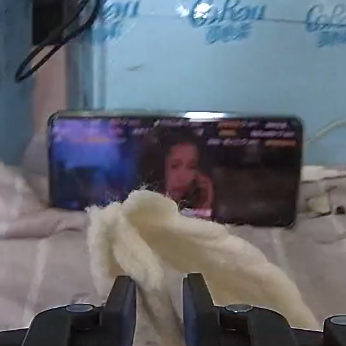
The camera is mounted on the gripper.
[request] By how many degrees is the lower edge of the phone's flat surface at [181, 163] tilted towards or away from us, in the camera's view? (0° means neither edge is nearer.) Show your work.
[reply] Normal (right, down, forward): (0.04, 0.15, -0.99)
Result: away by 8 degrees
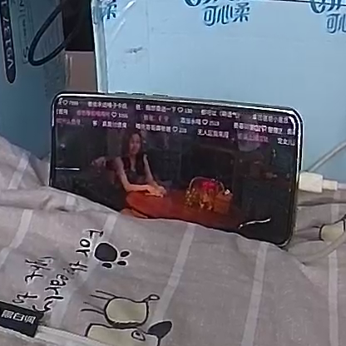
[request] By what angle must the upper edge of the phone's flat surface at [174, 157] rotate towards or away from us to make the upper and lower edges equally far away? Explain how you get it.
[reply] Normal (right, down, forward): (-0.17, 0.05, -0.98)
Result: turn it away from us by 2 degrees
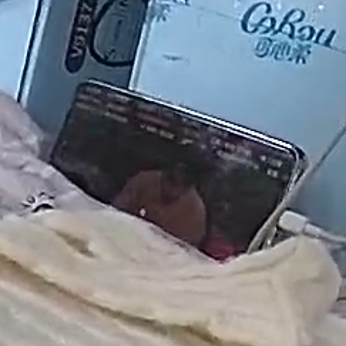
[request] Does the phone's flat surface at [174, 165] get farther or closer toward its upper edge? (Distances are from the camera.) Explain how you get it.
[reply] Normal (right, down, forward): (-0.50, -0.31, -0.81)
Result: farther
